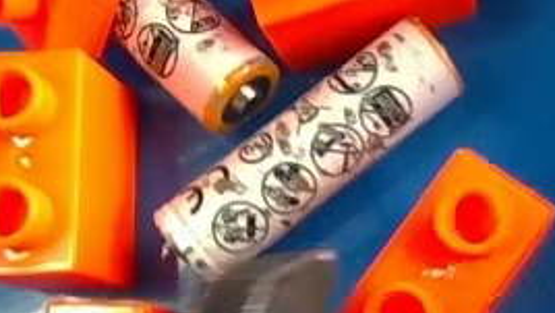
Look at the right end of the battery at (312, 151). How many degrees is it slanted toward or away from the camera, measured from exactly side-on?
3 deg away
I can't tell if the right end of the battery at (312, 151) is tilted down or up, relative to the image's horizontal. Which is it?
up
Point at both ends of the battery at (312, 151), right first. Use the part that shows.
(443, 49) and (178, 256)
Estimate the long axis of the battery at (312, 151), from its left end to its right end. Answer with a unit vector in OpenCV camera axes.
x=0.78, y=-0.62, z=0.02
